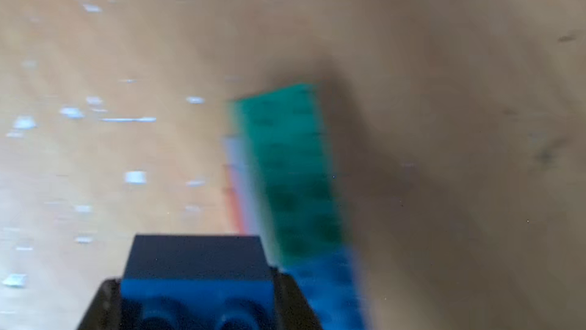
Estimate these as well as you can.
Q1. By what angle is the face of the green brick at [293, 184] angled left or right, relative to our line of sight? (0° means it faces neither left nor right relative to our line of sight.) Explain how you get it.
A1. Normal (right, down, forward): x=0.31, y=0.10, z=-0.95
Result: Right by 18 degrees

